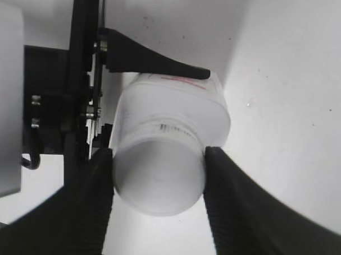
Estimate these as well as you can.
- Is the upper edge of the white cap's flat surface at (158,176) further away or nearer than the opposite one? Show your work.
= Normal (right, down, forward): (-0.07, 0.33, -0.94)
Result: Nearer
